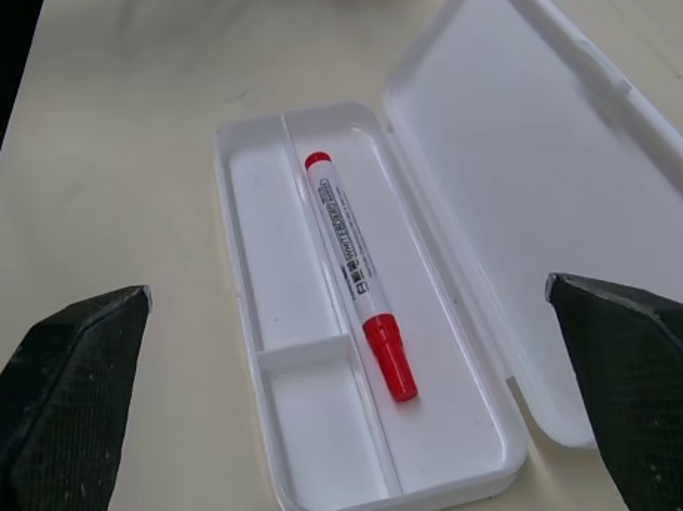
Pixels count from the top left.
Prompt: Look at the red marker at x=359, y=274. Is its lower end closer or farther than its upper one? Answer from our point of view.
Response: Closer

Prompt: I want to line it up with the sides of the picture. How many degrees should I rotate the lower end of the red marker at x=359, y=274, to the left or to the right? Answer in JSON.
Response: {"turn": "left", "degrees": 20}

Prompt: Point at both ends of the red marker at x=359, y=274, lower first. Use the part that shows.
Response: x=406, y=400 and x=314, y=152

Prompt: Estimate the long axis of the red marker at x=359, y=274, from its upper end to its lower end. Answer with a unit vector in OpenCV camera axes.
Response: [0.28, 0.79, -0.55]

